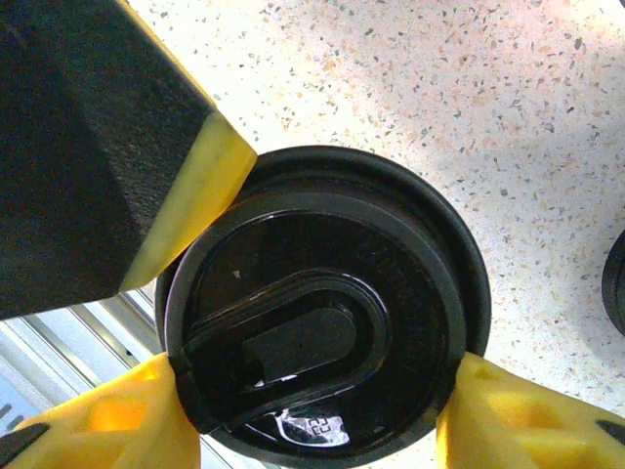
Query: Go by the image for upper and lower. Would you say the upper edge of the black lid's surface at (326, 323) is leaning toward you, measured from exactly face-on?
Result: yes
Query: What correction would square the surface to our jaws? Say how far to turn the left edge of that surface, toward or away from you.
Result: turn it 2° toward me
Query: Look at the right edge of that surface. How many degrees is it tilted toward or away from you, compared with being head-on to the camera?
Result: 1° toward
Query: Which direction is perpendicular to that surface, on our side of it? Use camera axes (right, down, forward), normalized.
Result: x=-0.04, y=0.20, z=-0.98
